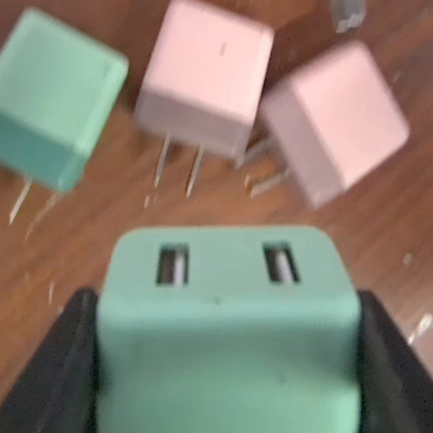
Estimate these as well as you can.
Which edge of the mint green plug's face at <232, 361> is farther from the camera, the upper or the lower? Lower.
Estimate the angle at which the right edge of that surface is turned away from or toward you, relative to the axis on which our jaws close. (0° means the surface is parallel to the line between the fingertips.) Away by 3°.
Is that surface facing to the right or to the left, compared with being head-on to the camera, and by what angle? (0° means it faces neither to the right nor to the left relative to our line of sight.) Right by 5°.
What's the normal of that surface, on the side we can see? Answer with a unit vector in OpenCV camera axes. [0.05, 0.39, -0.92]
